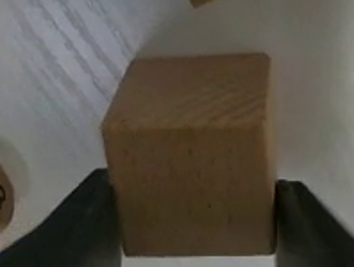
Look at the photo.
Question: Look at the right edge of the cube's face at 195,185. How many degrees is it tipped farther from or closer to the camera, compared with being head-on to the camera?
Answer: 6° closer

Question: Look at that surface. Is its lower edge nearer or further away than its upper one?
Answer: Further away

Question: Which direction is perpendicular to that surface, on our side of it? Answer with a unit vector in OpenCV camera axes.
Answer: [-0.12, 0.47, -0.87]

